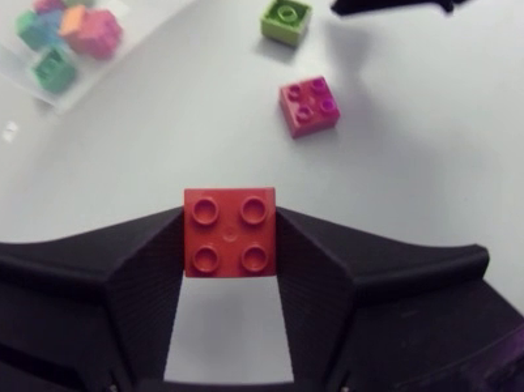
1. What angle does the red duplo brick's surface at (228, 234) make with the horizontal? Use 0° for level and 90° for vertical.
8°
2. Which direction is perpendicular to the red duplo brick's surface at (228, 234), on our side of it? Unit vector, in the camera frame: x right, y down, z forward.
x=0.11, y=-0.08, z=-0.99
